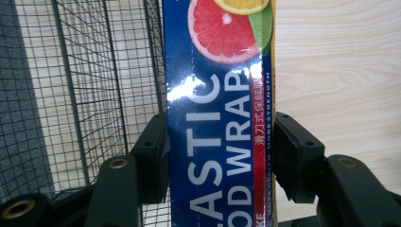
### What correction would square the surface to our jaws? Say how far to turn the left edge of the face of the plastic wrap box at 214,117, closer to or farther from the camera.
Turn it closer to the camera by 3°

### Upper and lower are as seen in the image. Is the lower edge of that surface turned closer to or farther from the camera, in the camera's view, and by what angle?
Farther by 4°

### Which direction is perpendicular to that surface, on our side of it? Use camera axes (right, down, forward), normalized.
(-0.05, 0.05, -1.00)

